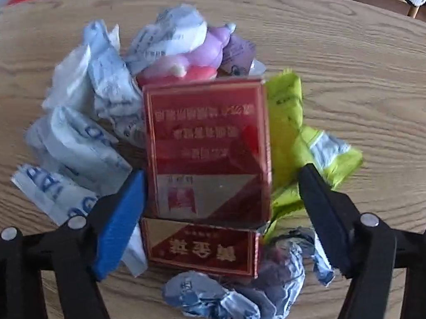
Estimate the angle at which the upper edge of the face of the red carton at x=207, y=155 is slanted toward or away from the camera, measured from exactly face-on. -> toward the camera by 5°
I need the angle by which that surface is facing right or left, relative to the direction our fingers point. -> left by 13°
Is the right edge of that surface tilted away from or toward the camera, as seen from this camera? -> toward the camera
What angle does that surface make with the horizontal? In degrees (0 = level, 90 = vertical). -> 35°
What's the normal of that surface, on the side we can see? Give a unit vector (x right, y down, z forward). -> [-0.25, 0.10, -0.96]
